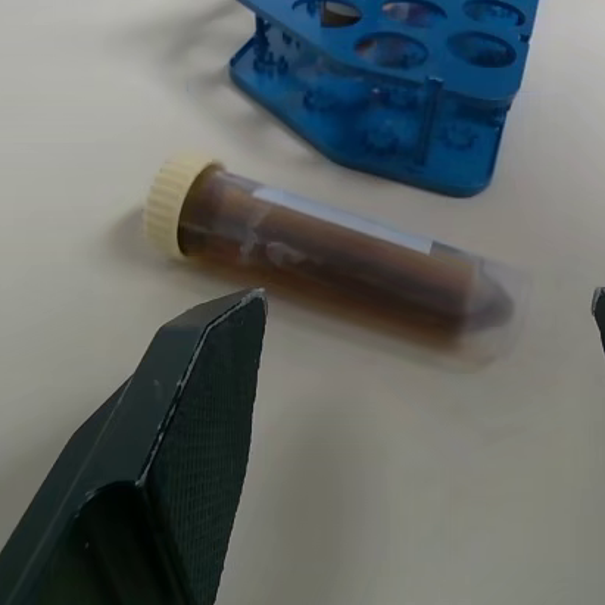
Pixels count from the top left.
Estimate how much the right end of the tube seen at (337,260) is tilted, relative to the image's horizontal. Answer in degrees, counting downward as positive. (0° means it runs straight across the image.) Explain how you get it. Ends: right (519,323); left (149,194)
Result: 19
